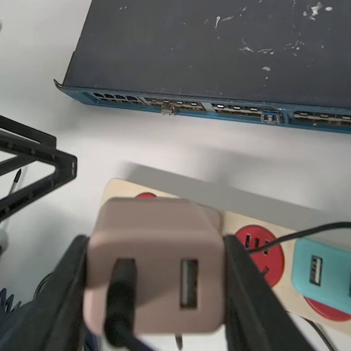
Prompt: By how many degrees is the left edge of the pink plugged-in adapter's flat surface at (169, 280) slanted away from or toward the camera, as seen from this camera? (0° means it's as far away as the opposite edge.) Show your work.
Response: Normal (right, down, forward): x=0.10, y=0.18, z=-0.98
Result: Toward the camera by 5 degrees

